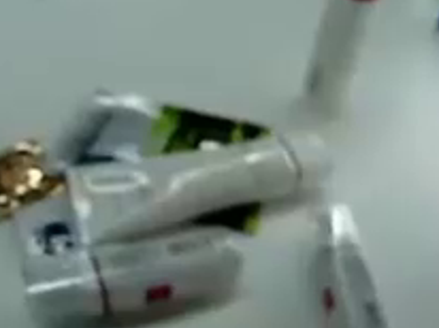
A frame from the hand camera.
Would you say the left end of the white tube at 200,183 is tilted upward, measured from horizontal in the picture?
No.
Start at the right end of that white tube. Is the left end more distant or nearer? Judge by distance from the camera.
Nearer.
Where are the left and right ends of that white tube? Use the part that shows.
74,211 and 326,151
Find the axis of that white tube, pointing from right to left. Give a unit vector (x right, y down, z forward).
x=-0.93, y=0.22, z=-0.31
